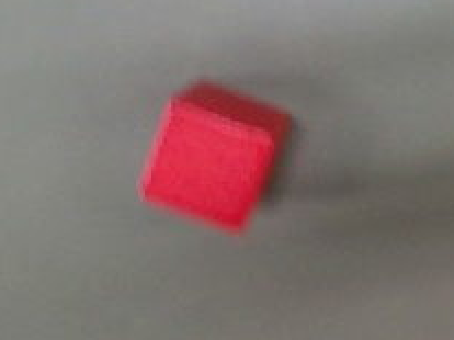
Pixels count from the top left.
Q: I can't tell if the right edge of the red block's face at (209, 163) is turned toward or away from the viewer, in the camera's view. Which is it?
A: Toward the viewer.
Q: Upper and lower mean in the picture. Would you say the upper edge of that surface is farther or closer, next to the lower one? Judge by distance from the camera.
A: Closer.
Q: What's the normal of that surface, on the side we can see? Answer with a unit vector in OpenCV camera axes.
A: x=-0.22, y=0.29, z=-0.93
